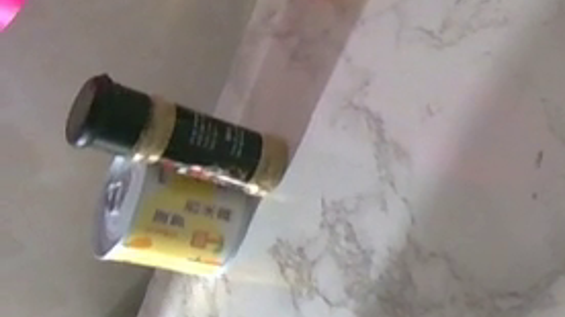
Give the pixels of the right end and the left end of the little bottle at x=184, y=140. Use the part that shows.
x=285, y=171 and x=72, y=106
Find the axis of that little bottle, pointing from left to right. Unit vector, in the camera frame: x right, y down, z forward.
(0.86, 0.30, 0.41)
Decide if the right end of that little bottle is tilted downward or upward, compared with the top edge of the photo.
downward
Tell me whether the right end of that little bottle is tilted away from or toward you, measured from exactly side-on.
away from me
